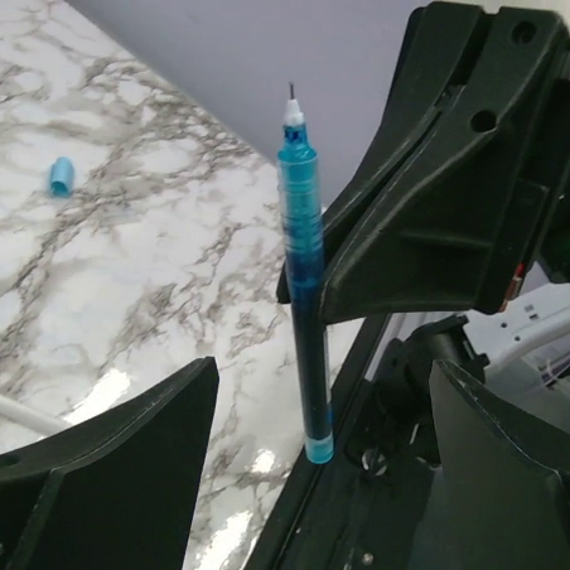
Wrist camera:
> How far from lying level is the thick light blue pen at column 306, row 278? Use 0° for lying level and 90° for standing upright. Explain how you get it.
Ends: lower column 318, row 463; upper column 293, row 85
Axis, upper to lower (right, down, forward): x=0.08, y=0.82, z=0.56
Up: x=0.44, y=-0.57, z=-0.69
Result: 55°
